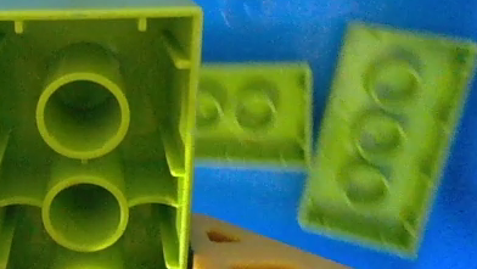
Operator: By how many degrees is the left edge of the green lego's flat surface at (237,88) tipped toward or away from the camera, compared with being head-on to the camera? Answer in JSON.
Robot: {"direction": "toward", "degrees": 2}
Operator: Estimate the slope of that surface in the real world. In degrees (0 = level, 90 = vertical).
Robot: 4 degrees
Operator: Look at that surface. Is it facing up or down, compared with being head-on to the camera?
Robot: down
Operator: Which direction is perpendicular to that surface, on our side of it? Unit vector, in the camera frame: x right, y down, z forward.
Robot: [0.02, 0.34, -0.94]
